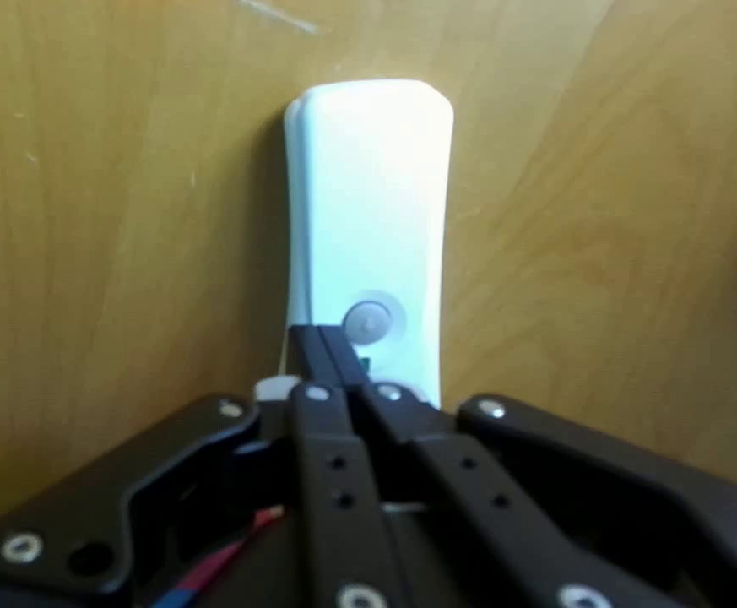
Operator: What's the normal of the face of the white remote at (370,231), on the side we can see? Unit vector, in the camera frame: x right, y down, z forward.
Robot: (0.27, 0.27, -0.93)
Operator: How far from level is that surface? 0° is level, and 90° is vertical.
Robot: 11°
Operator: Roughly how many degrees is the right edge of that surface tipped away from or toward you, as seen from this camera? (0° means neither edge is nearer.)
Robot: Away from me by 16°
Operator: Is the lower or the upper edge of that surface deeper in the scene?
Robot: The lower edge
